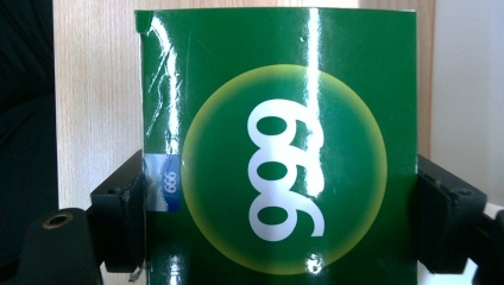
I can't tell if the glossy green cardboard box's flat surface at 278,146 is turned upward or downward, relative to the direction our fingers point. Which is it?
Upward
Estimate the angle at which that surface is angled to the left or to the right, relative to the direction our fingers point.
1° to the right
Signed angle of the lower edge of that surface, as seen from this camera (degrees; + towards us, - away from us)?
-4
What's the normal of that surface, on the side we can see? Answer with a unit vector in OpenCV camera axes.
[0.03, 0.06, -1.00]
